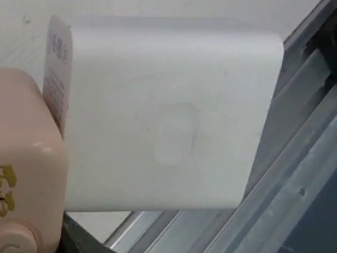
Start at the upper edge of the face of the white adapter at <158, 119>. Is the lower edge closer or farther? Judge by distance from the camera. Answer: farther
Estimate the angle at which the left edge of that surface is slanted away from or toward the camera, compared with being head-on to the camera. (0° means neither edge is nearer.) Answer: toward by 24°
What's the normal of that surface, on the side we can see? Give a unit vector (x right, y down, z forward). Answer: [0.39, 0.37, -0.84]
